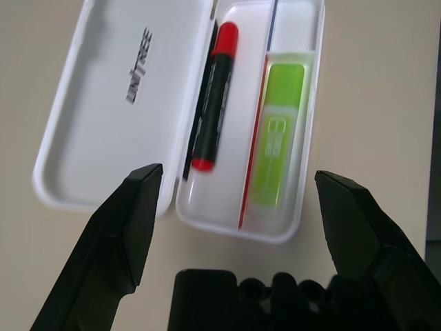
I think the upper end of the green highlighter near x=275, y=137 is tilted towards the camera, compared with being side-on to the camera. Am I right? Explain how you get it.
Ends: upper x=286, y=63; lower x=265, y=207
Axis, lower to upper (right, down, forward): x=0.17, y=-0.98, z=0.12
Result: no
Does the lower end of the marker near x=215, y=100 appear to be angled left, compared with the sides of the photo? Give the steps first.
Ends: lower x=201, y=171; upper x=230, y=22
Result: yes
